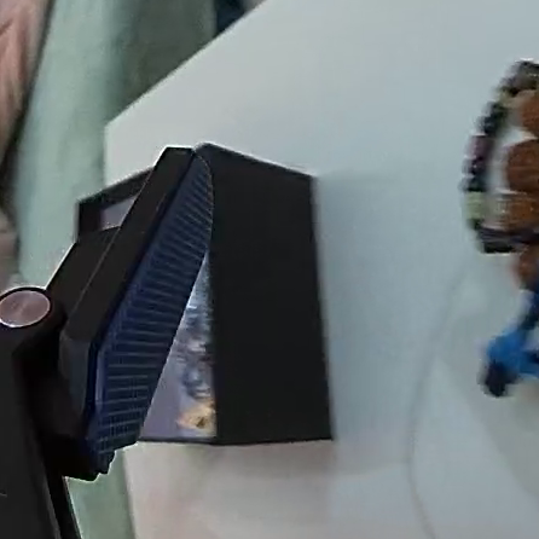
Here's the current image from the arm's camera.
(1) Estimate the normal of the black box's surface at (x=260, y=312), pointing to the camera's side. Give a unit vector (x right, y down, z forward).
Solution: (0.68, -0.18, -0.71)
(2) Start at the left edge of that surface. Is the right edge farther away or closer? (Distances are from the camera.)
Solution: farther away
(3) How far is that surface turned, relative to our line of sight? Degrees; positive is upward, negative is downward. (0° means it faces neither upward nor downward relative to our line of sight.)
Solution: 11
